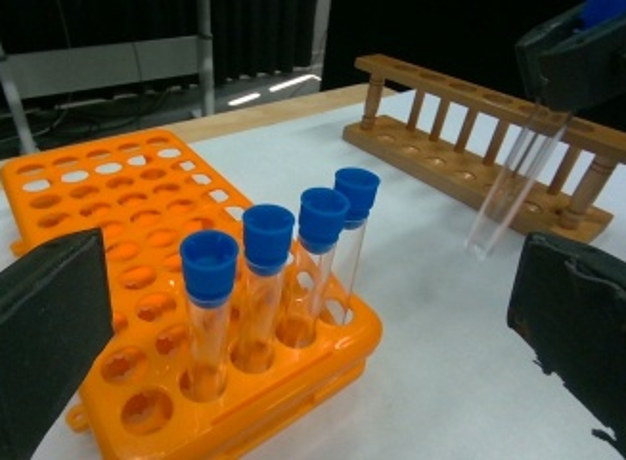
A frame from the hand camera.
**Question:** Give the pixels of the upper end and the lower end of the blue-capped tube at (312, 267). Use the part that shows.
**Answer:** (328, 188) and (295, 347)

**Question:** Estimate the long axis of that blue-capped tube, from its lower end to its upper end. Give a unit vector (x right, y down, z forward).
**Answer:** [0.15, -0.75, -0.64]

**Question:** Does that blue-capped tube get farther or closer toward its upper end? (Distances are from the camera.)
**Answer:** closer

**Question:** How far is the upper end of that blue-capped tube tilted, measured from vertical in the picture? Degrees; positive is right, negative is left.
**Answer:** 12

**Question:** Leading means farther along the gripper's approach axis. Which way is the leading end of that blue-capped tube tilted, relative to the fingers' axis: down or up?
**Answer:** down

